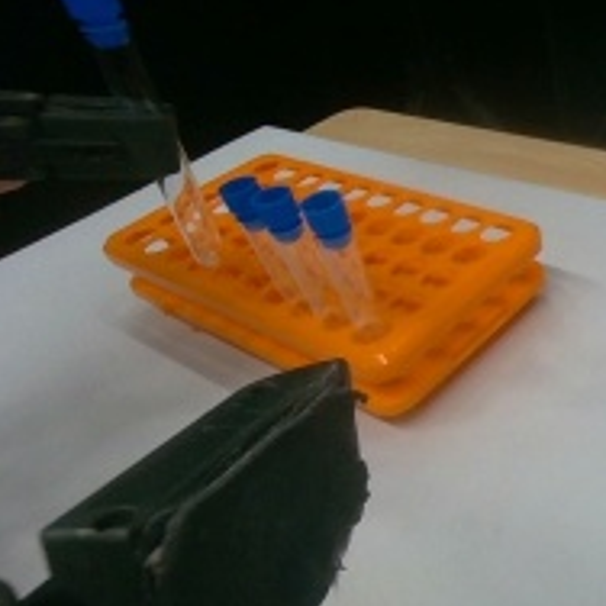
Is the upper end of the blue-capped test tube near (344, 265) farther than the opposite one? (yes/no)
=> no
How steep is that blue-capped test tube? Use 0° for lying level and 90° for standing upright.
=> 81 degrees
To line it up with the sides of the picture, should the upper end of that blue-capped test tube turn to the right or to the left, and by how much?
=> turn it right by 20 degrees
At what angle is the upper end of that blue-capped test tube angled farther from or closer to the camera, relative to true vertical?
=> closer by 9 degrees
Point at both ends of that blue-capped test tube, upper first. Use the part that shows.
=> (317, 191) and (370, 335)
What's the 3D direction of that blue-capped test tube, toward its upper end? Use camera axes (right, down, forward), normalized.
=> x=-0.28, y=-0.71, z=-0.64
